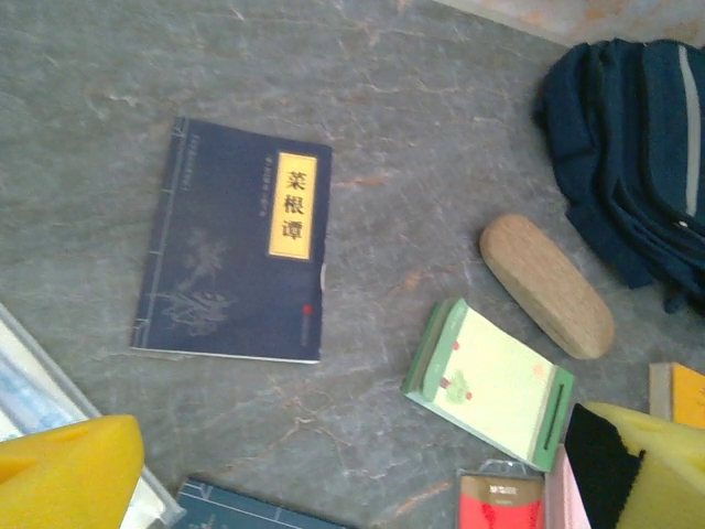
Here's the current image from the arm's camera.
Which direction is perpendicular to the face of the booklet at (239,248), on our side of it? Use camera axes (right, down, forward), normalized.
(0.28, -0.29, -0.92)
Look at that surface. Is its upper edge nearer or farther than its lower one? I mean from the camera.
farther
